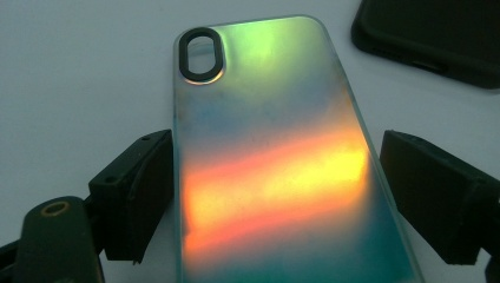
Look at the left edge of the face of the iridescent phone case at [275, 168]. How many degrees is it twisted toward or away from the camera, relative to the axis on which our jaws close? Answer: 0°
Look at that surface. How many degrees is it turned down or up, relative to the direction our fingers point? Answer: 43° up
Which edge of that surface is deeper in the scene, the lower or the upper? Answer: upper
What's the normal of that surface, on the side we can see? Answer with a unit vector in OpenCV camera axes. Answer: (-0.01, -0.42, -0.91)
